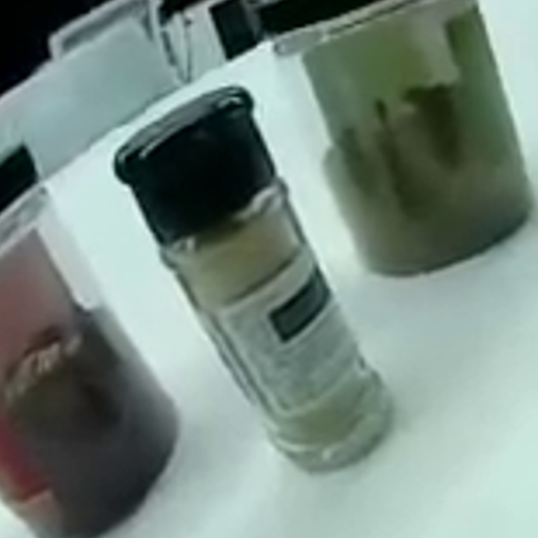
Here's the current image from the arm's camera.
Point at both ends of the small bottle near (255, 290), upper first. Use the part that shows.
(171, 113) and (354, 461)
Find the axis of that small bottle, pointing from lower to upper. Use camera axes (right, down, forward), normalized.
x=-0.44, y=-0.83, z=-0.34
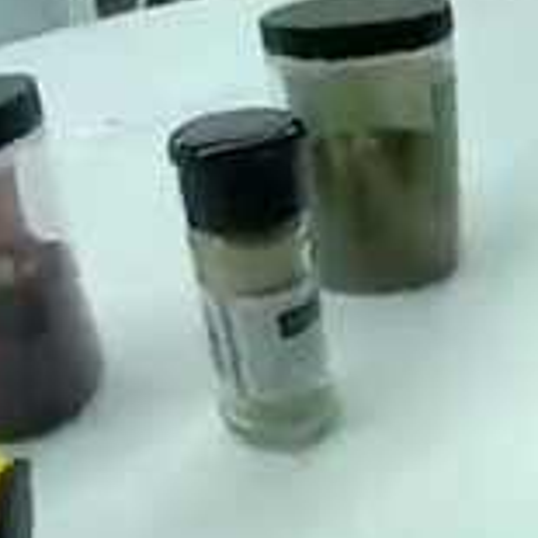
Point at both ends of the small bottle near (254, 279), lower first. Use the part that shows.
(281, 447) and (229, 111)
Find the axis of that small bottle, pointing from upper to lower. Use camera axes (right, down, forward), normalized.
x=0.13, y=0.88, z=0.46
